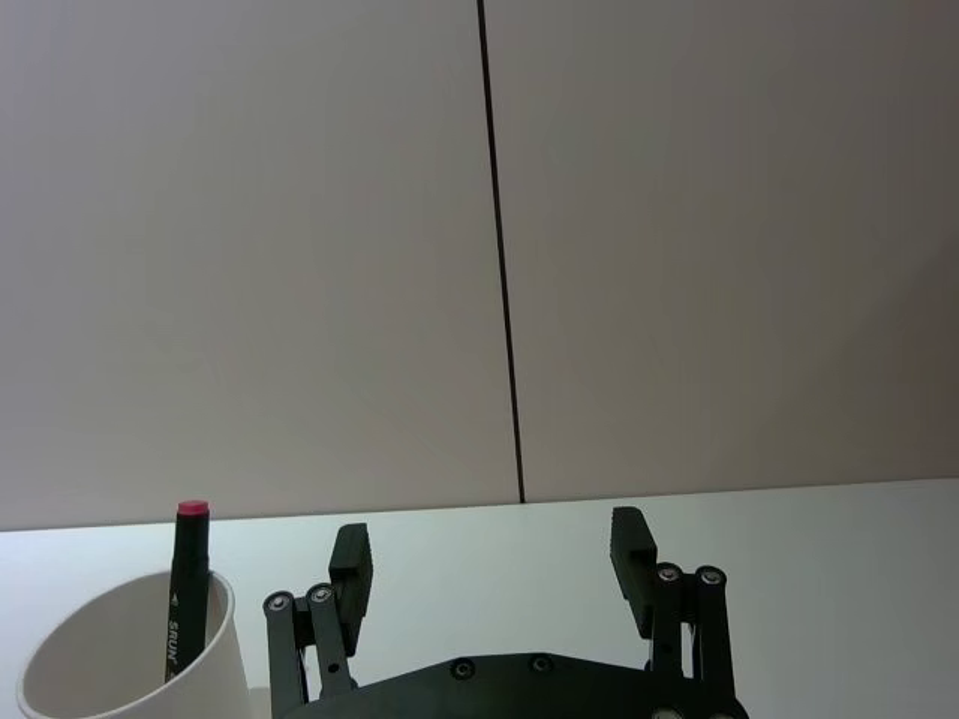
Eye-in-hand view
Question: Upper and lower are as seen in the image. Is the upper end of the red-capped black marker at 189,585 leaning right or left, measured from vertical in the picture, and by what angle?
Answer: 3 deg right

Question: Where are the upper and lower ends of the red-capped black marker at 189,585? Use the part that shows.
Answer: 192,501 and 184,678

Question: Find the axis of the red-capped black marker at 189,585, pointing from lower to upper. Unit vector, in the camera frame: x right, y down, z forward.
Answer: (0.03, -1.00, 0.06)

